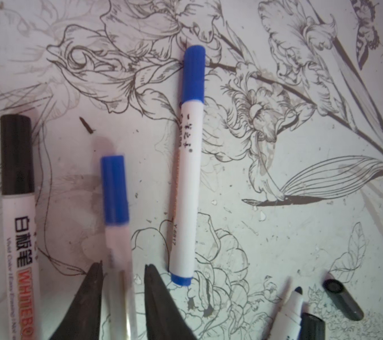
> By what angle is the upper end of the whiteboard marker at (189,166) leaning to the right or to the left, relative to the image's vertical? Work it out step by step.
Ends: upper (195,45); lower (182,286)
Result: 3° to the right.
